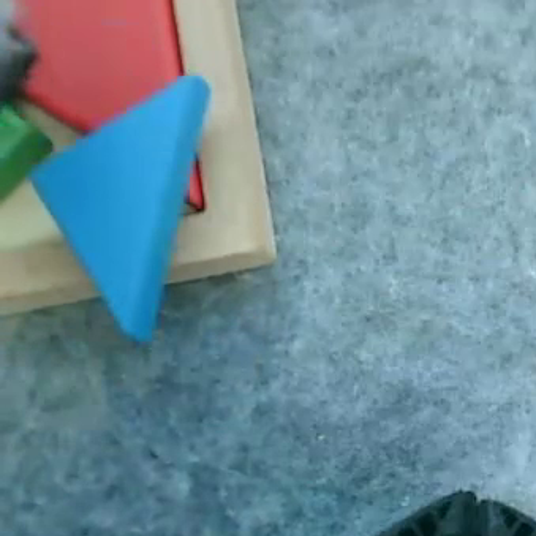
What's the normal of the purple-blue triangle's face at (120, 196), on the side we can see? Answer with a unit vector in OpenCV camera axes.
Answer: [-0.38, -0.32, -0.87]
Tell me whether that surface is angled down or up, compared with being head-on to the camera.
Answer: up
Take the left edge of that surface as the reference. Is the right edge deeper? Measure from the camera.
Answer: nope
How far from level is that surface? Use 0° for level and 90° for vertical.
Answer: 6°
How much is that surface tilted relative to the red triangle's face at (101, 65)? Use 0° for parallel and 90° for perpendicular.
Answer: 7°
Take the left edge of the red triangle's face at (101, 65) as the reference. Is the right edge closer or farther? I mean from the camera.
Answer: closer
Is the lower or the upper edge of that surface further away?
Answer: upper
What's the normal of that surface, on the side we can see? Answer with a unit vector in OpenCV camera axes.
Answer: [-0.27, -0.28, -0.92]
